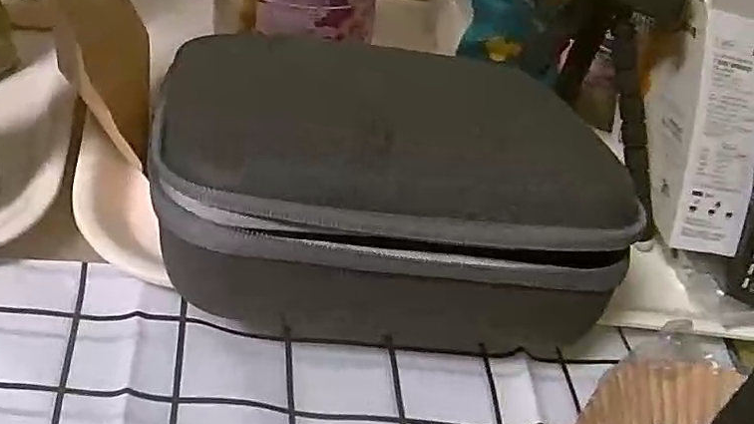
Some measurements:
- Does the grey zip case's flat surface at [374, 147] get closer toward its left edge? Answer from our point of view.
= yes
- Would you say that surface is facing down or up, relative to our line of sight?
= up
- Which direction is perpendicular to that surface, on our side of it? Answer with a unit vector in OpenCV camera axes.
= (0.16, -0.79, -0.59)
